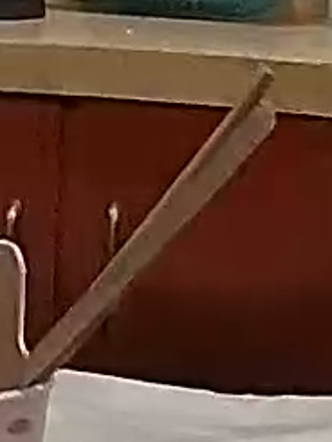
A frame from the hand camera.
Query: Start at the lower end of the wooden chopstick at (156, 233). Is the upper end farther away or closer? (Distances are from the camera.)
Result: closer
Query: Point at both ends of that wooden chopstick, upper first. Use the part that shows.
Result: (281, 81) and (25, 382)
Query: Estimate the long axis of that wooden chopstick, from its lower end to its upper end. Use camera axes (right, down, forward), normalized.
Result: x=0.64, y=-0.72, z=-0.26
